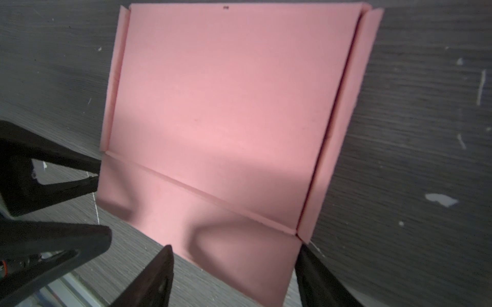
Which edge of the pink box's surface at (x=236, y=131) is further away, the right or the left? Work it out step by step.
Normal (right, down, forward): (-0.30, 0.00, -0.96)
Result: the left edge
